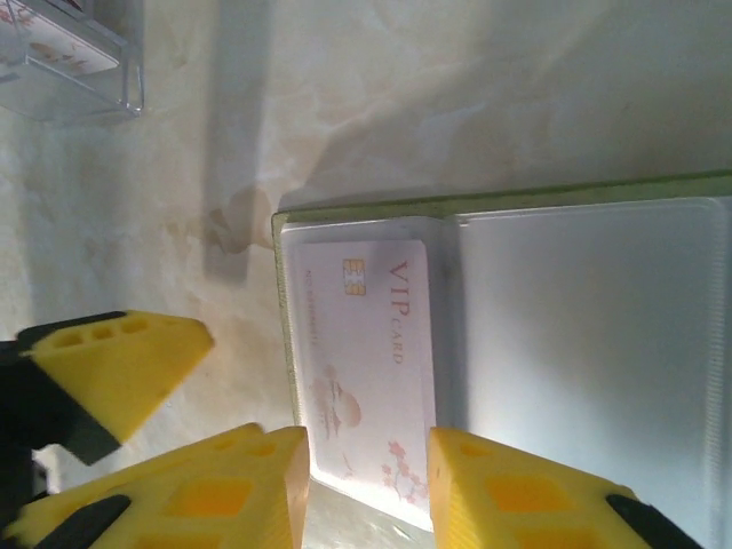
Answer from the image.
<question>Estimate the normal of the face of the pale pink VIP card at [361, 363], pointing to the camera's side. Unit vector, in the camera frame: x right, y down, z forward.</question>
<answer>[-0.57, 0.16, -0.80]</answer>
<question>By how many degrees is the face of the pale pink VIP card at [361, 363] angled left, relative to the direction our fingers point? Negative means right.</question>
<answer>36</answer>
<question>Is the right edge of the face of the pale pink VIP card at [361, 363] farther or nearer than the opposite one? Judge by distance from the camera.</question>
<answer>Nearer.</answer>
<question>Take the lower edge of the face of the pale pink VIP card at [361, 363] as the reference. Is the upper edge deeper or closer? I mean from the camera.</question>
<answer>Closer.</answer>
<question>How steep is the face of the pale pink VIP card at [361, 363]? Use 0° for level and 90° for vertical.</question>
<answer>0°.</answer>
